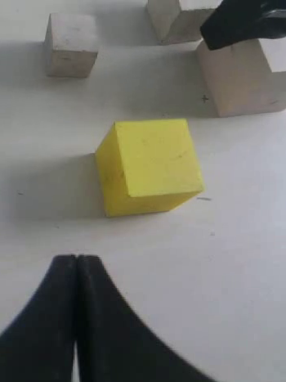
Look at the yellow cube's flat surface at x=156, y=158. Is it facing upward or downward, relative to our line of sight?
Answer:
up
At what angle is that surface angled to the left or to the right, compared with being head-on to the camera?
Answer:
right by 23°
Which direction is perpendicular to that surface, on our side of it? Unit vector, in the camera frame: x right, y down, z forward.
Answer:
[0.34, -0.30, -0.89]
